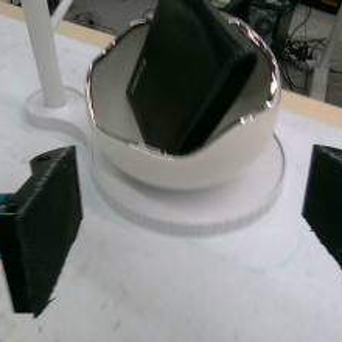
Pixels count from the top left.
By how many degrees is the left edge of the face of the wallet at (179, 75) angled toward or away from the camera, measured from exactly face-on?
56 degrees away from the camera

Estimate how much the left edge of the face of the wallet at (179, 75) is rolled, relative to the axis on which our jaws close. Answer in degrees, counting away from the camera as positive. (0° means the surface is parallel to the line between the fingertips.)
57

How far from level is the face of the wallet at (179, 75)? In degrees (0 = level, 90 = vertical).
69 degrees

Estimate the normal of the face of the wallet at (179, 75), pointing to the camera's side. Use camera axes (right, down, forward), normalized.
x=-0.83, y=-0.01, z=-0.56

